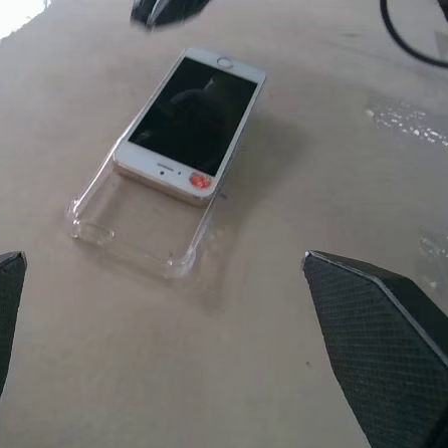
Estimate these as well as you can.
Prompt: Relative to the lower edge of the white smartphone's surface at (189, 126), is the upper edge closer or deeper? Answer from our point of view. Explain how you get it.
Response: Normal (right, down, forward): (0.31, -0.54, -0.78)
Result: Deeper

